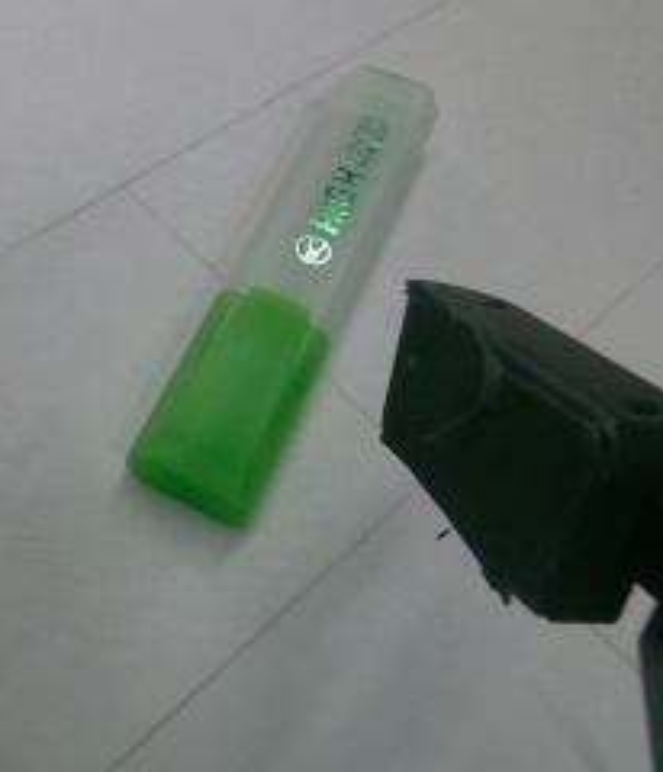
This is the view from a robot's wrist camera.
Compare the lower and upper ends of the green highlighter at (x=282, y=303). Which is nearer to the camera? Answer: The lower end
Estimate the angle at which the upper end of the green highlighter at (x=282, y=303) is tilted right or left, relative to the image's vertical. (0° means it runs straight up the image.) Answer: 28 deg right
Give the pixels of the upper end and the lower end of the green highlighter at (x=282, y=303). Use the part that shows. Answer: (x=401, y=76) and (x=178, y=500)
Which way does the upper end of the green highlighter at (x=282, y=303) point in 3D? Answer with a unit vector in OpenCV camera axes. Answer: (0.32, -0.75, 0.58)
